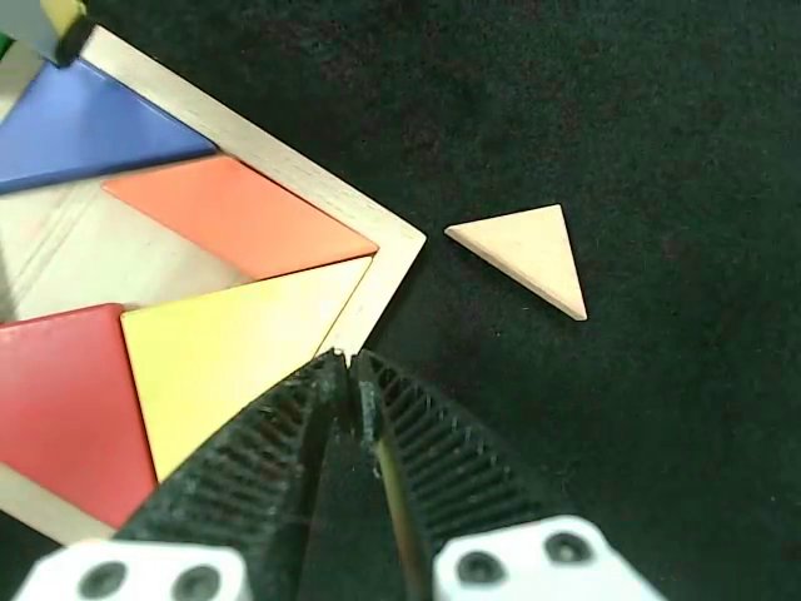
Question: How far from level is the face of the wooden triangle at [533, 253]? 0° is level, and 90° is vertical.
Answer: 3 degrees

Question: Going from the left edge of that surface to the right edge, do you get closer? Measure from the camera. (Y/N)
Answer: N

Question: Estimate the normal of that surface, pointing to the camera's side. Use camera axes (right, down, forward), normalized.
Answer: (0.09, 0.01, -1.00)

